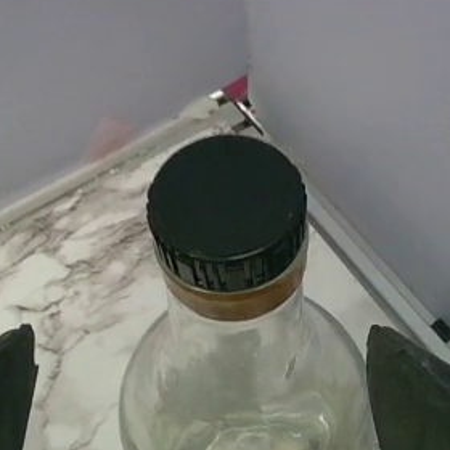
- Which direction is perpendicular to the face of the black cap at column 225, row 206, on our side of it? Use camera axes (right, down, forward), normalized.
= (-0.10, -0.45, -0.89)
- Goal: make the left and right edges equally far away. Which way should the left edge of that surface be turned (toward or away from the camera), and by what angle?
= turn it 6 degrees toward the camera
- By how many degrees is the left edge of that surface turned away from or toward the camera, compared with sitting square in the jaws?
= 5 degrees away
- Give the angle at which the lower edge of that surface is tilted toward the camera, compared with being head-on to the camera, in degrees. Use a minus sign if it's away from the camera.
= 28
